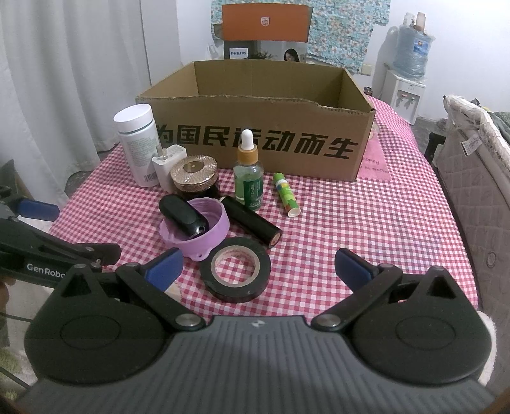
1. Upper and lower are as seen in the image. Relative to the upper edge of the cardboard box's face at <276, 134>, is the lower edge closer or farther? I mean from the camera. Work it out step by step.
Normal (right, down, forward): x=-0.17, y=0.71, z=-0.68
Result: farther
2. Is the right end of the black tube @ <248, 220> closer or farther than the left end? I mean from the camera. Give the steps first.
Ends: right <276, 243>; left <220, 197>
Axis, left to right (right, down, forward): x=0.71, y=0.53, z=-0.47
Result: closer
